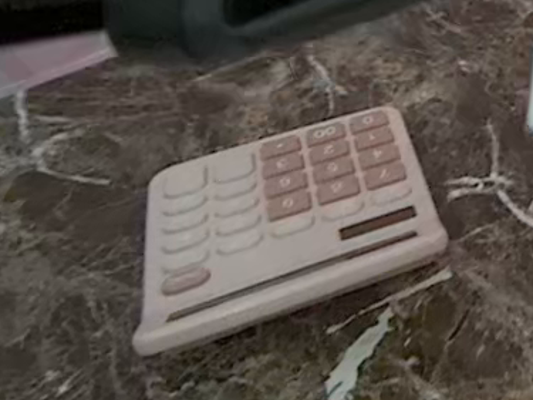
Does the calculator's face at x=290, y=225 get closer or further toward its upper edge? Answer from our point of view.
further

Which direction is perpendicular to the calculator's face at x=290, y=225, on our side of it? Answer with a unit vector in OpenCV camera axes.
[-0.25, -0.81, -0.54]

